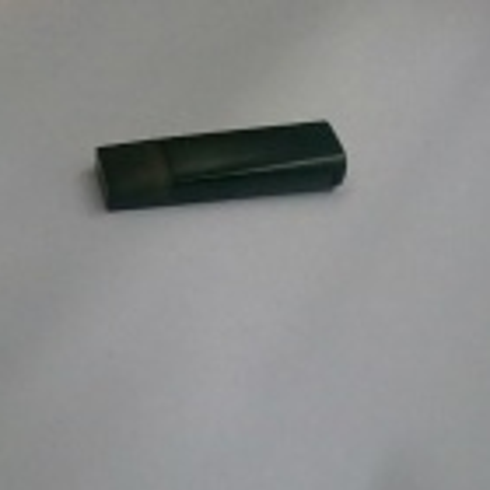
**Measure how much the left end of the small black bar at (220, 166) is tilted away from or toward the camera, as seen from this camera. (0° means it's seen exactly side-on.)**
Toward the camera by 17 degrees

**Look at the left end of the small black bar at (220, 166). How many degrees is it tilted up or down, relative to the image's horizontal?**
Down by 6 degrees

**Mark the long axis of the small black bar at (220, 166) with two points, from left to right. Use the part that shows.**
(100, 180) and (344, 152)

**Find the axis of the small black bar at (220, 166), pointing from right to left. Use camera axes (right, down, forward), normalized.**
[-0.95, 0.12, -0.30]

